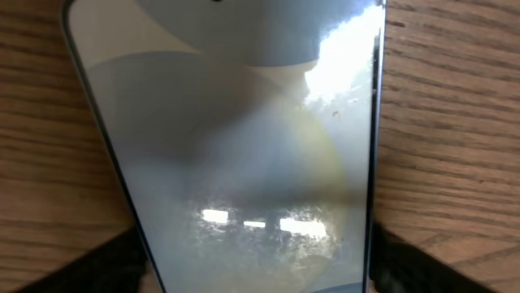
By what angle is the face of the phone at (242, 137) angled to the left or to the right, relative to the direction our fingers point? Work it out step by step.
Normal (right, down, forward): [0.00, 0.41, -0.91]
Fingers: [0.01, -0.44, 0.90]
Result: 0 degrees.
